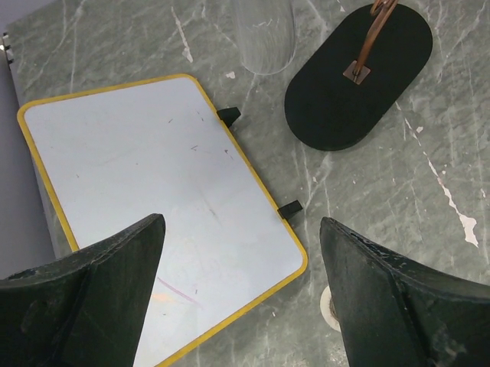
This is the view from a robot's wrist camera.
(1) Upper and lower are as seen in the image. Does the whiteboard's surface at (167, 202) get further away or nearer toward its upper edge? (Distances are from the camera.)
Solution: Further away.
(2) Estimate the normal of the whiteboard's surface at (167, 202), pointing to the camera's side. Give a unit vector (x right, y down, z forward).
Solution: [0.34, -0.45, -0.83]
